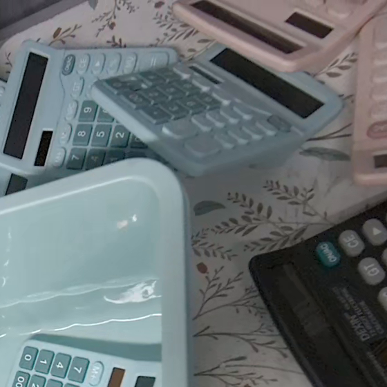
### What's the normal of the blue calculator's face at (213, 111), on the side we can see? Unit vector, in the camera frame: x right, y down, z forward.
[0.33, -0.81, -0.48]

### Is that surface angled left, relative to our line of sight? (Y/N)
N

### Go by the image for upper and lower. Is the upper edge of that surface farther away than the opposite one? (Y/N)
Y

